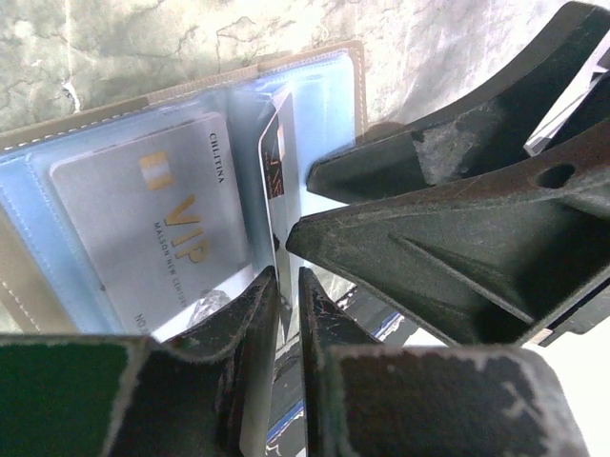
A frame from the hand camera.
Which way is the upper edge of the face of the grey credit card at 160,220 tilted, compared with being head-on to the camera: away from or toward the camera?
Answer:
Toward
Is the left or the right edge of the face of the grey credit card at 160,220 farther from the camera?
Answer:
Right
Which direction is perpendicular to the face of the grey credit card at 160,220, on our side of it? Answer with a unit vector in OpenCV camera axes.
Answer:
[0.68, 0.36, -0.64]
